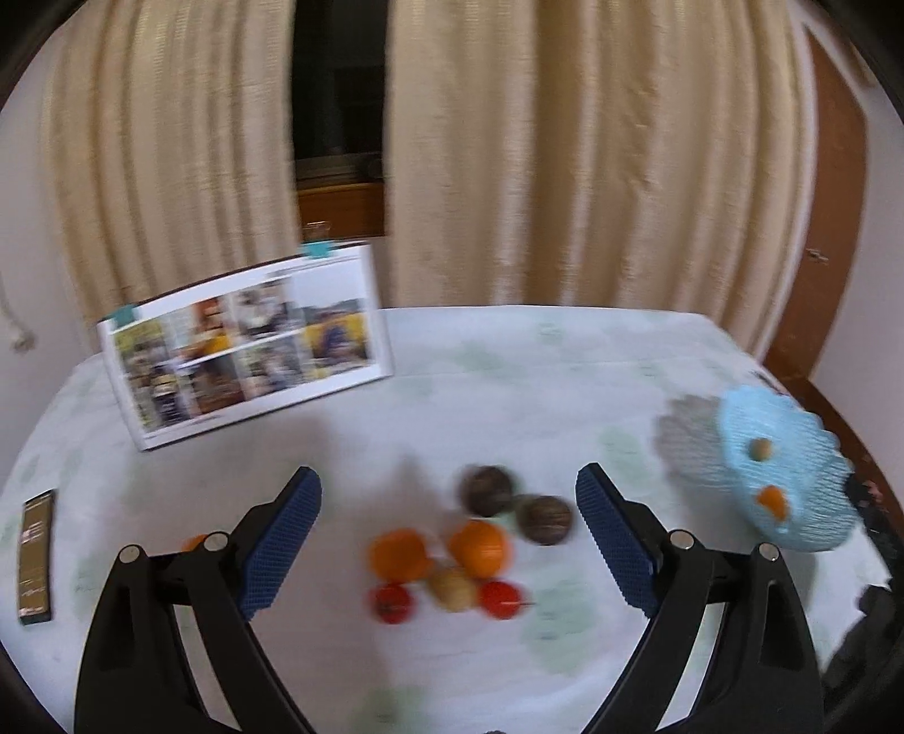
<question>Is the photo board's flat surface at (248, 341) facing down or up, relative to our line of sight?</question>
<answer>down</answer>
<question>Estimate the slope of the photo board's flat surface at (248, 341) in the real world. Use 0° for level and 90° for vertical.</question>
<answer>72°</answer>
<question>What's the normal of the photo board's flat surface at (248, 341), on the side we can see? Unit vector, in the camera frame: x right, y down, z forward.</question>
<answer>(0.48, 0.25, -0.84)</answer>
